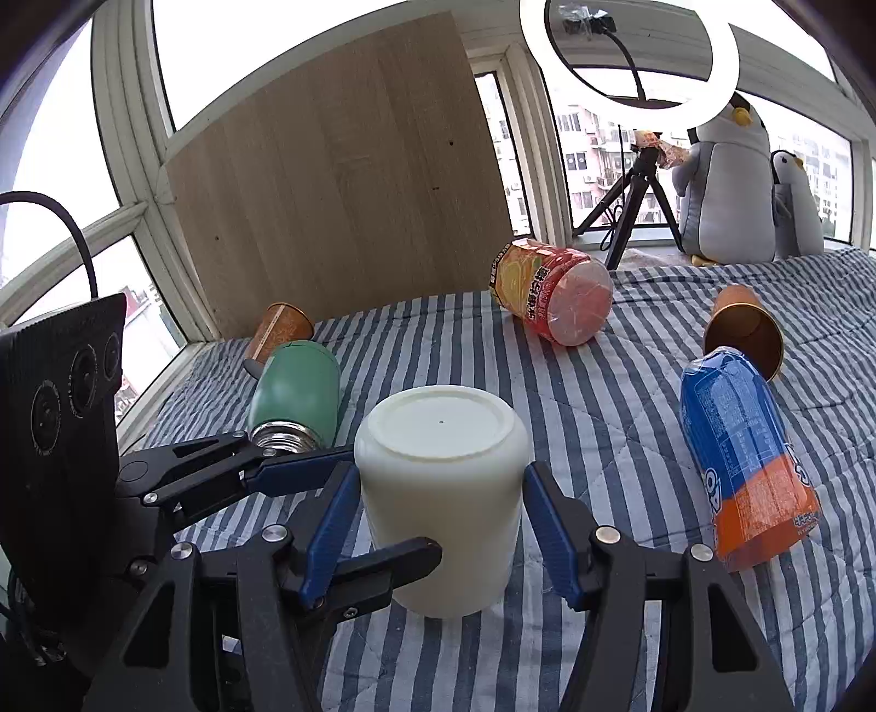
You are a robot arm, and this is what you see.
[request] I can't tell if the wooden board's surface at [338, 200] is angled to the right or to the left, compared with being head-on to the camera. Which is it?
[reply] Left.
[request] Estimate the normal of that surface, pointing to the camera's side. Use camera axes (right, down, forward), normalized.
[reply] x=-0.17, y=0.48, z=-0.86
